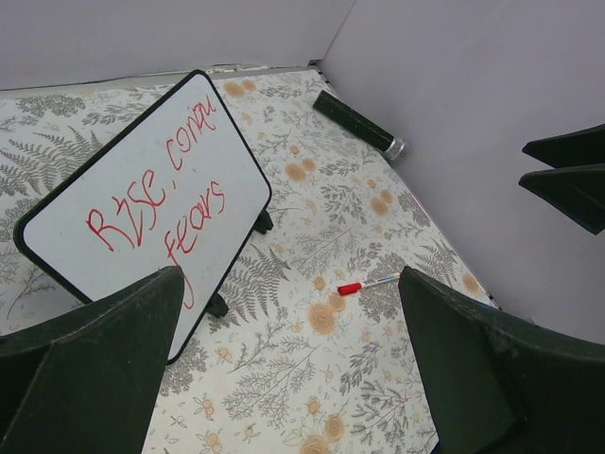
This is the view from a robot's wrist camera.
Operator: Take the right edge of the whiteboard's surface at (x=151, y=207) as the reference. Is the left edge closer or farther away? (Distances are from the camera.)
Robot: Closer.
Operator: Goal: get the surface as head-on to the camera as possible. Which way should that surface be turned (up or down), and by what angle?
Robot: Turn it down by 6 degrees.
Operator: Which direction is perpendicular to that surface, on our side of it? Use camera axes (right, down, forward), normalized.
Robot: [0.86, -0.05, -0.51]
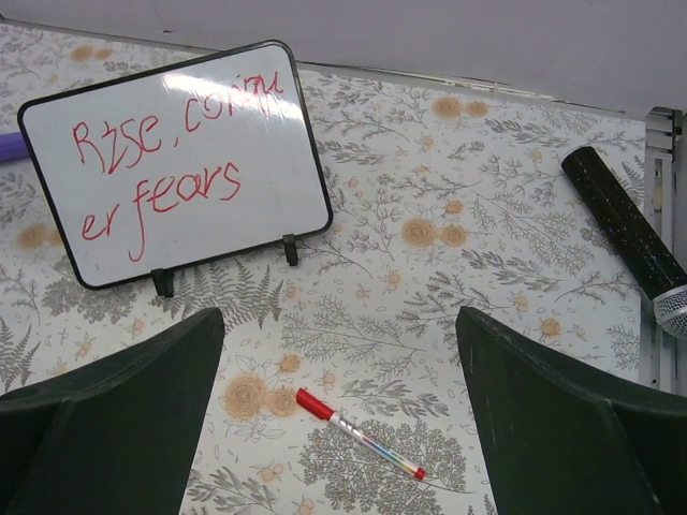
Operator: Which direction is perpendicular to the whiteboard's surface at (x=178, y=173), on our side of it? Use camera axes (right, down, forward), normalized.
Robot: [0.05, 0.18, -0.98]
